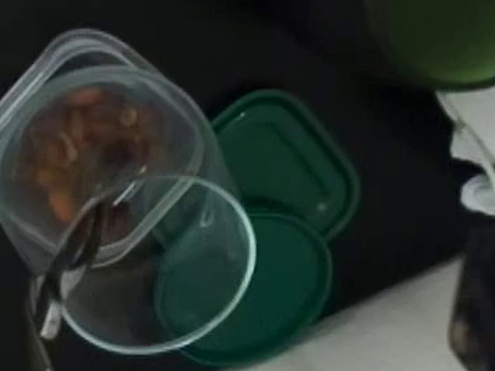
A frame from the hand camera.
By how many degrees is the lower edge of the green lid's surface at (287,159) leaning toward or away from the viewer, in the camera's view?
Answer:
away from the viewer by 26 degrees
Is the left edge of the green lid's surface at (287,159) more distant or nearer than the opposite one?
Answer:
nearer
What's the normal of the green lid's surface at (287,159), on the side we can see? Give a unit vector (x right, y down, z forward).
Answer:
(0.37, 0.43, -0.83)
